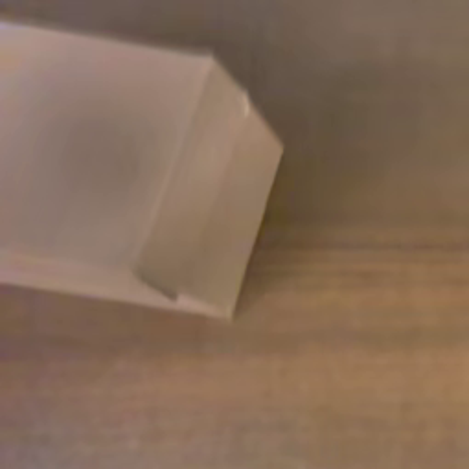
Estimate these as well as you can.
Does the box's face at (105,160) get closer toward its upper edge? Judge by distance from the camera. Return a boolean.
false
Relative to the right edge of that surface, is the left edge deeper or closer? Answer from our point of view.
deeper
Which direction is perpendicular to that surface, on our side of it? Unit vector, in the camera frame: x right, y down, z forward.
(-0.39, -0.40, -0.83)
